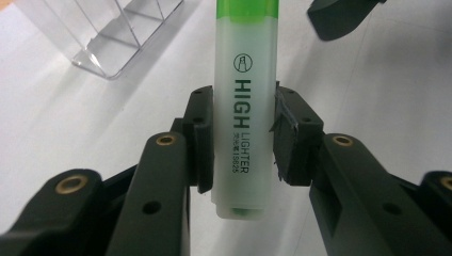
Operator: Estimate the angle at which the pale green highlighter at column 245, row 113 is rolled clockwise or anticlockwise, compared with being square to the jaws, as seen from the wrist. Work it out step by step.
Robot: Ends: upper column 250, row 0; lower column 241, row 219
Axis, lower to upper (right, down, forward): x=0.03, y=-0.99, z=-0.14
Fingers: x=0.00, y=-0.30, z=0.95
Result: clockwise by 2°
